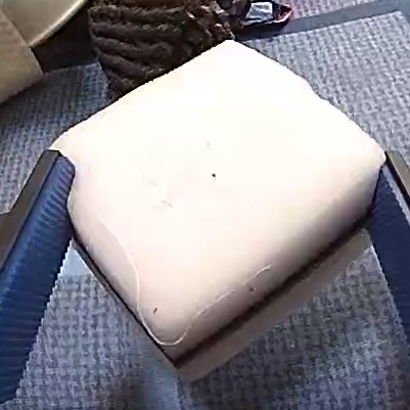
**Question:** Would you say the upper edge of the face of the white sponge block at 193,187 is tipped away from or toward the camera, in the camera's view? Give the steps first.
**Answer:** Normal (right, down, forward): (-0.17, -0.58, -0.79)
Result: Away from the camera

